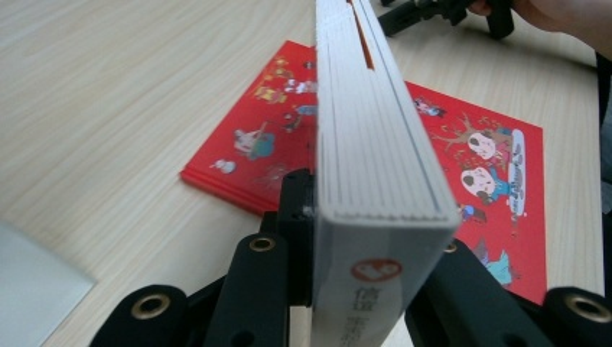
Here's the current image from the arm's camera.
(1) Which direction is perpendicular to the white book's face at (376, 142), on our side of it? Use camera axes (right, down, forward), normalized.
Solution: (0.01, -0.69, -0.73)
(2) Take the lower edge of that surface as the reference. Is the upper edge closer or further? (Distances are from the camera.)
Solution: further
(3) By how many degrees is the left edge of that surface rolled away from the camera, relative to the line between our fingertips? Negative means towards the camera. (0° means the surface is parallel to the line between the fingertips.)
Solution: 0
